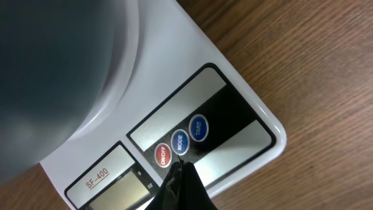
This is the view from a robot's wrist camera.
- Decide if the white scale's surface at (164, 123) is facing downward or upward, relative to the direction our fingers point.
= Upward
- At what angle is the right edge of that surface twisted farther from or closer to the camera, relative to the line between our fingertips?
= 14 deg closer to the camera
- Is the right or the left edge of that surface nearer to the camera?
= The right edge
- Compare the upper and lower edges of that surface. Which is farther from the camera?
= The lower edge
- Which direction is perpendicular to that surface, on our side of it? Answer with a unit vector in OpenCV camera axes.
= [-0.25, 0.15, -0.96]
